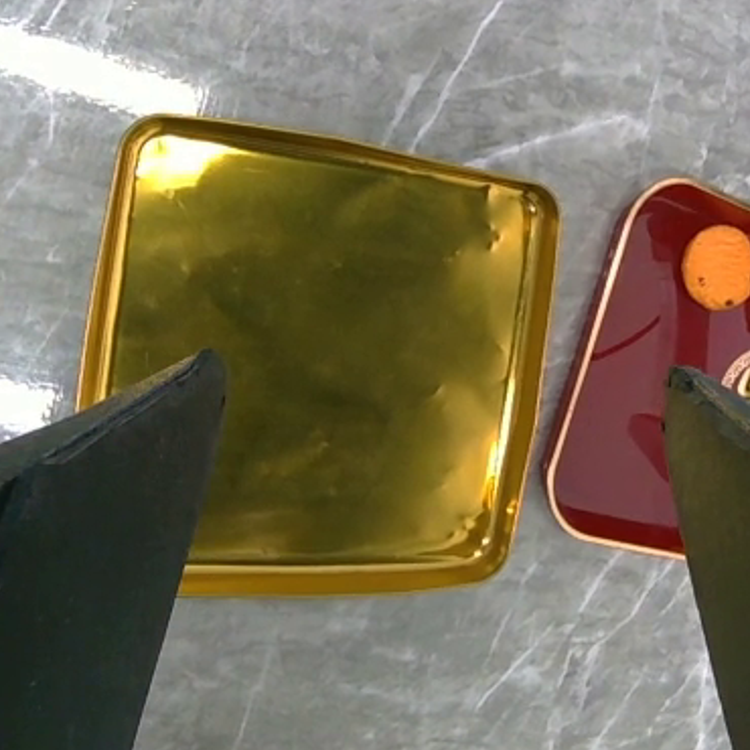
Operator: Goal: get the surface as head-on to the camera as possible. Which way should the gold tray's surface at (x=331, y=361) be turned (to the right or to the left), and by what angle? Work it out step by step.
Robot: Normal (right, down, forward): (0.27, 0.20, -0.94)
Result: Turn it left by 13 deg
